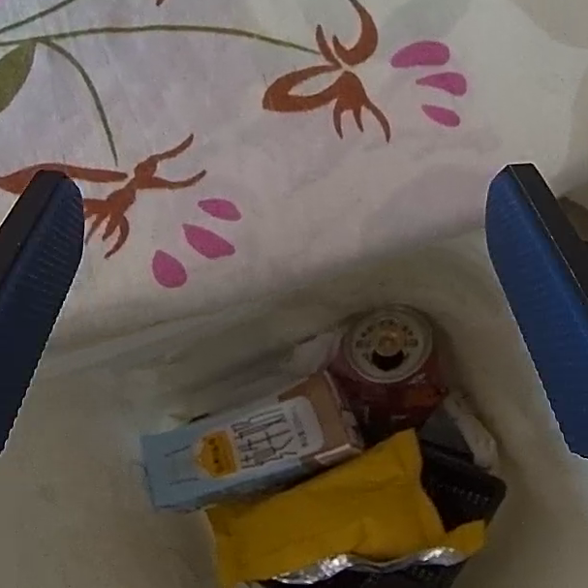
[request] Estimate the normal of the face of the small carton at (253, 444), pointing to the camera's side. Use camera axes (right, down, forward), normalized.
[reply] (-0.26, -0.40, -0.88)
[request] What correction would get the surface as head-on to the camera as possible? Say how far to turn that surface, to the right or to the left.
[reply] turn it 18 degrees right
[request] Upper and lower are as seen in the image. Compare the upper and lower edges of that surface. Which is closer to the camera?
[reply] lower
